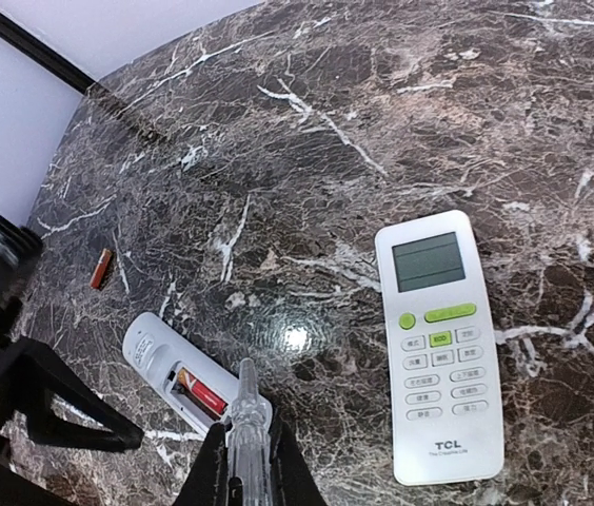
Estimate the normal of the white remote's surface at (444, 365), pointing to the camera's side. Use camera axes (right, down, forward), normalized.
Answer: [-0.44, -0.34, -0.83]
